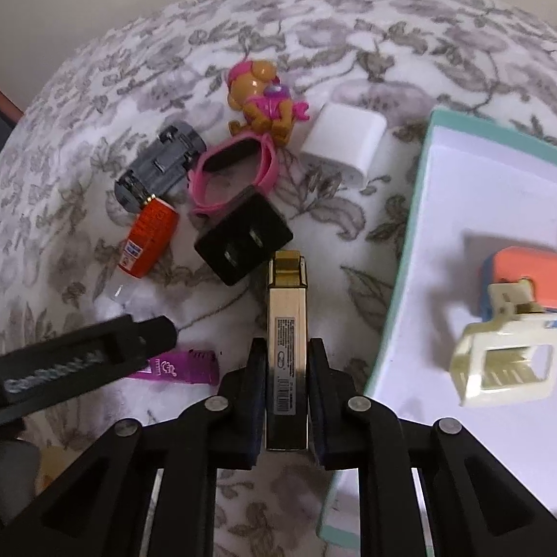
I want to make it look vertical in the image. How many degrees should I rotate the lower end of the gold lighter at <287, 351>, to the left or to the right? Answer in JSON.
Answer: {"turn": "left", "degrees": 1}
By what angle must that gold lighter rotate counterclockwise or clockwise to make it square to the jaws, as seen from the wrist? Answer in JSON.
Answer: {"turn": "CW", "degrees": 1}
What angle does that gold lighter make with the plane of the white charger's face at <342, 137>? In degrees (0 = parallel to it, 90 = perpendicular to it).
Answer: 8 degrees.
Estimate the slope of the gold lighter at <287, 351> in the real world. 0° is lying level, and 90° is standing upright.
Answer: 5 degrees.
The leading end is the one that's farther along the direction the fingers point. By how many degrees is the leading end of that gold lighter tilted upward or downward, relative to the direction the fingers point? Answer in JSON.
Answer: {"direction": "up", "degrees": 53}
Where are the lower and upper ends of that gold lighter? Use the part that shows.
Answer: <289, 450> and <285, 250>
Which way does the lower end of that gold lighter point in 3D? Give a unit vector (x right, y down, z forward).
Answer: [0.01, 0.94, -0.34]
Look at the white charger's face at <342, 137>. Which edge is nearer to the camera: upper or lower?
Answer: Lower.
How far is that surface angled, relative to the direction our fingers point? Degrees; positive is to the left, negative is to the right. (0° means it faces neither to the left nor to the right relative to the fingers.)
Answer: 16
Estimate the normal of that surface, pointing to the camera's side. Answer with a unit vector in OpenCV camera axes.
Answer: [-0.25, -0.20, -0.95]
